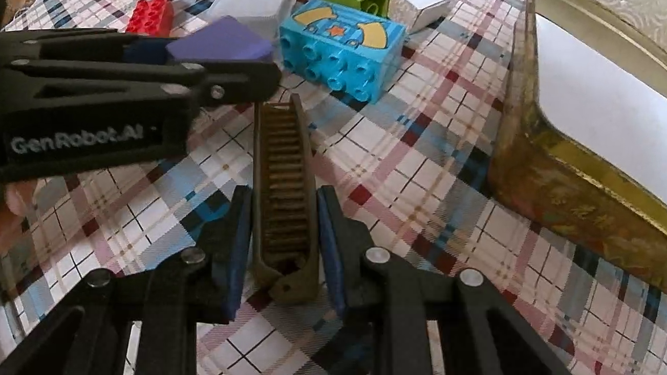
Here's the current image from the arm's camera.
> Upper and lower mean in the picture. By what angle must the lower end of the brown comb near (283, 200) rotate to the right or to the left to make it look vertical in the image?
0 deg
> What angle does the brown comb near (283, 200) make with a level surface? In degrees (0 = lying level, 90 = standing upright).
0 deg
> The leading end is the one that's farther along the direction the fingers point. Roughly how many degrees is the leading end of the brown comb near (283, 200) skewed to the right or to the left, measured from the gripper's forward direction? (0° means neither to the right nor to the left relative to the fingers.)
0 deg
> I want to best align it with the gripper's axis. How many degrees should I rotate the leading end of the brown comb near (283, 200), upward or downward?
turn it down by 34 deg
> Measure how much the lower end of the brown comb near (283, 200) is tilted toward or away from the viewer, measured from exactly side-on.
toward by 29 deg
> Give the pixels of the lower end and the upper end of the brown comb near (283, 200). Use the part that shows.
(282, 304) and (283, 94)
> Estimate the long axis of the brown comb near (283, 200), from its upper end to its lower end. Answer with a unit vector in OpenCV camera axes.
(0.09, 0.88, -0.46)
